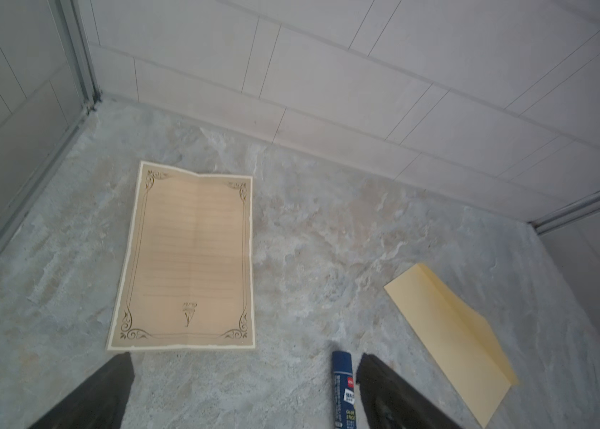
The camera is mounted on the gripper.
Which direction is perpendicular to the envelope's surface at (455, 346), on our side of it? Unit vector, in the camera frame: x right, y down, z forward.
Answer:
[0.42, -0.54, -0.73]
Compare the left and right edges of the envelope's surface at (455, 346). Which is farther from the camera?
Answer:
Right
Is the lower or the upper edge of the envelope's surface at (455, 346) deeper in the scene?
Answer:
Upper
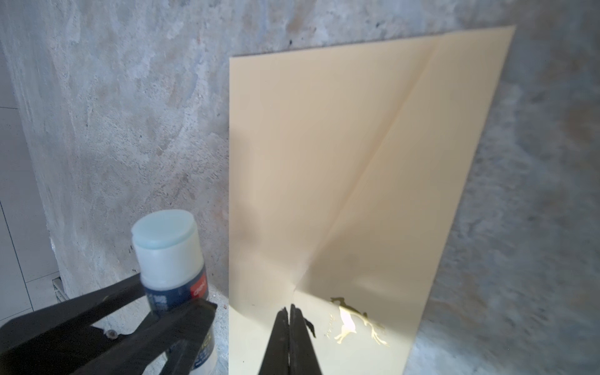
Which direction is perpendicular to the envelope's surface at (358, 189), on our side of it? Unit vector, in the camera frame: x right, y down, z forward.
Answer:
[-0.47, 0.15, -0.87]
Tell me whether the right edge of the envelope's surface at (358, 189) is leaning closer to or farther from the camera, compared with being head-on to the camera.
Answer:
Closer
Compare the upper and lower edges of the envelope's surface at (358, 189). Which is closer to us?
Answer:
Upper
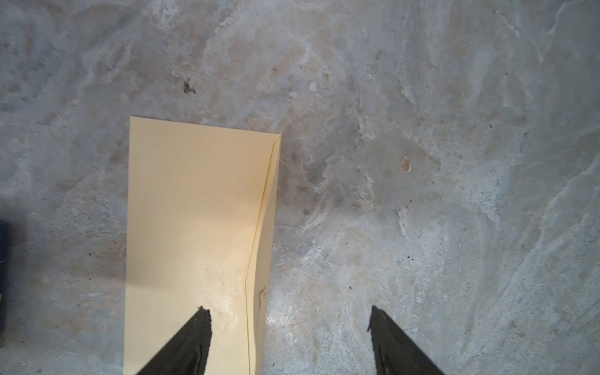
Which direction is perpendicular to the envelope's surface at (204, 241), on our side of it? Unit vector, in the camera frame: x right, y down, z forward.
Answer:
[0.10, 0.03, -0.99]
